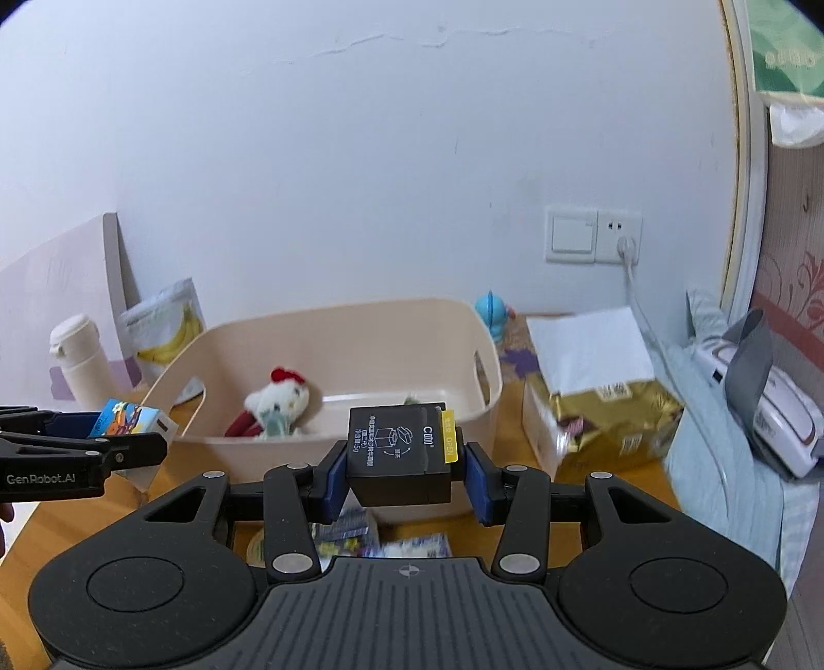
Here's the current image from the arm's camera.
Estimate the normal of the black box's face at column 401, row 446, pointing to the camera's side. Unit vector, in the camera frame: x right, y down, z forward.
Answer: [-0.06, -0.76, -0.65]
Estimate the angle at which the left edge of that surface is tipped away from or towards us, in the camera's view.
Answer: Away by 5°.
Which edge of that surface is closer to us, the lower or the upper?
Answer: Lower.
